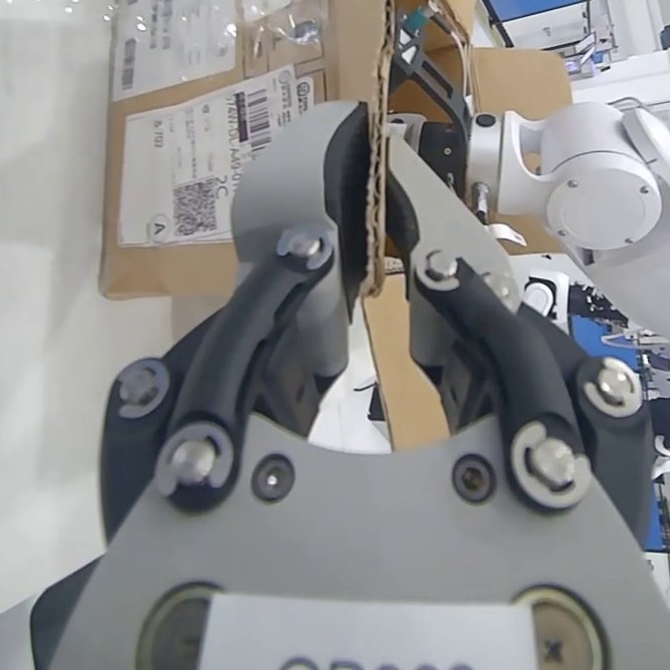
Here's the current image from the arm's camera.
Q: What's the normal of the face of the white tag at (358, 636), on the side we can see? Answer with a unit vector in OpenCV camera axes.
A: x=-0.02, y=-0.66, z=-0.75
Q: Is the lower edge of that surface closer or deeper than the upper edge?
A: Closer.
